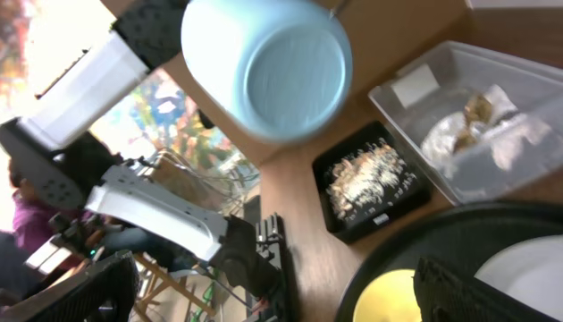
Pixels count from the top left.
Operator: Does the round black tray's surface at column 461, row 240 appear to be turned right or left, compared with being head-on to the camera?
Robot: left
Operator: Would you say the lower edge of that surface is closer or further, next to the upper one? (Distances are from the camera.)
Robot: closer
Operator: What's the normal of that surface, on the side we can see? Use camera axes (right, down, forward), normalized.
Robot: x=-0.62, y=-0.67, z=-0.42
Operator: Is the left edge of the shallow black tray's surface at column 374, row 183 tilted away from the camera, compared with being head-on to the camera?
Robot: yes
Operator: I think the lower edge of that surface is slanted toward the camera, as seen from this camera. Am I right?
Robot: yes
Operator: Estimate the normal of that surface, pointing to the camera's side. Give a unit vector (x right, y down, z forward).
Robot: x=-0.60, y=-0.68, z=-0.42
